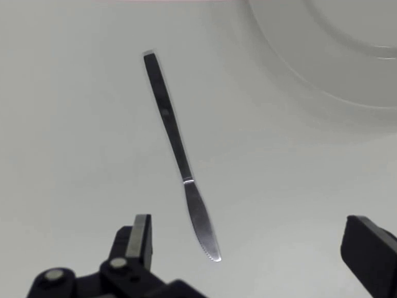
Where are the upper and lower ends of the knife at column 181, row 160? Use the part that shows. column 147, row 53 and column 214, row 262
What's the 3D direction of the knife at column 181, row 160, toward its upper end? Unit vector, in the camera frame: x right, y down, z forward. x=-0.28, y=-0.93, z=-0.24
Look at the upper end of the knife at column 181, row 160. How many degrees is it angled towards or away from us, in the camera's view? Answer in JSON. {"direction": "towards", "degrees": 17}
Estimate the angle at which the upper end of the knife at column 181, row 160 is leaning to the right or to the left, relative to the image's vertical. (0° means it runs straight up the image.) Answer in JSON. {"direction": "left", "degrees": 18}
